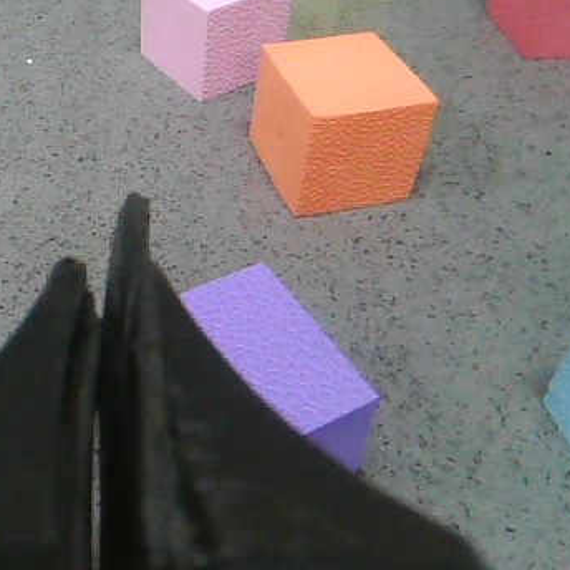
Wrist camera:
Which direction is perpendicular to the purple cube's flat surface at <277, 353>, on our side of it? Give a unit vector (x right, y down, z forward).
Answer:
[0.14, -0.67, -0.73]
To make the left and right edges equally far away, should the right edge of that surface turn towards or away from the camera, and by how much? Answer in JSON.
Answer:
{"turn": "towards", "degrees": 10}
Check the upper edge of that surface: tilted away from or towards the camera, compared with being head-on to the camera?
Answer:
away
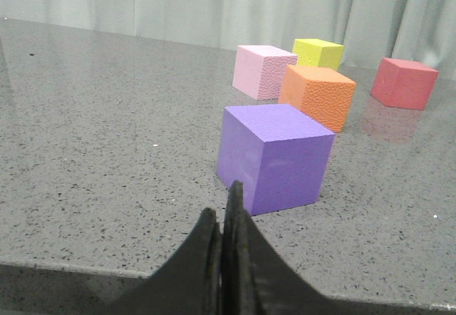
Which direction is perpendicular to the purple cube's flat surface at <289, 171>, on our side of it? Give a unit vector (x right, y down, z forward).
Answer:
[0.43, 0.45, -0.79]
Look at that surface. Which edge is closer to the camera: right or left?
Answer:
left
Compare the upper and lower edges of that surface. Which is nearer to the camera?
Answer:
upper
